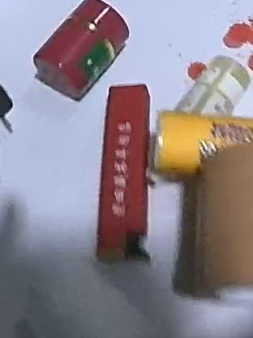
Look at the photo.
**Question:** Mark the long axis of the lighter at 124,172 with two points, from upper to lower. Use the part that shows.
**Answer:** 127,83 and 122,261

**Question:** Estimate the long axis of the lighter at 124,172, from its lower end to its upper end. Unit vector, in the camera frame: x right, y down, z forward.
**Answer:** x=0.03, y=-0.91, z=0.41

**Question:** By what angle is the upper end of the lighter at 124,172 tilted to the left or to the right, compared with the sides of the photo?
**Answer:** 2° right

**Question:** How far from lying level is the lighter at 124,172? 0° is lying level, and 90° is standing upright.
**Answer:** 1°

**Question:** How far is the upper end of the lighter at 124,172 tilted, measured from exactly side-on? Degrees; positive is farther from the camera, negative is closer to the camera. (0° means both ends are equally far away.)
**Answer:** 25

